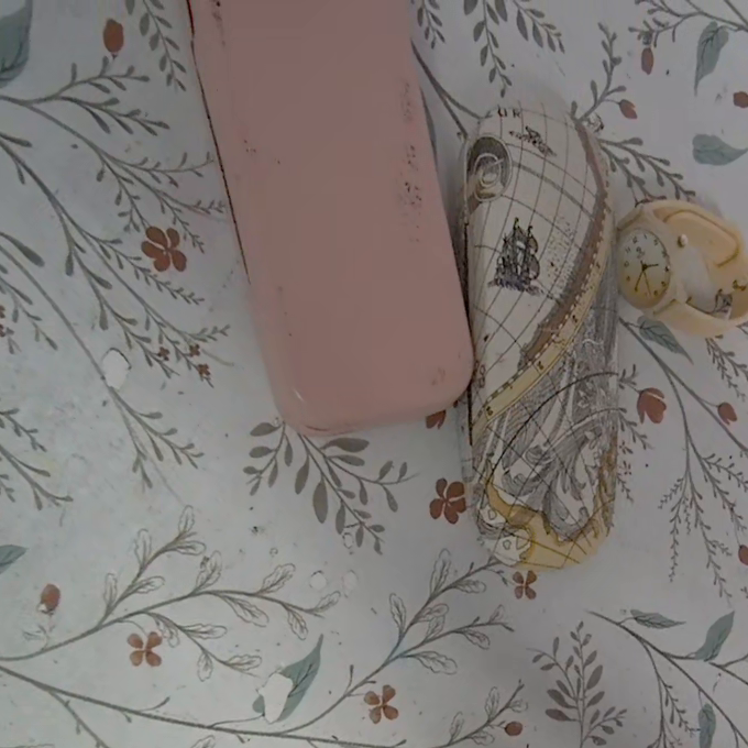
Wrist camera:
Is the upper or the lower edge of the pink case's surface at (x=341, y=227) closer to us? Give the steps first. Normal (right, down, forward): (0.21, -0.26, -0.94)
Result: Lower
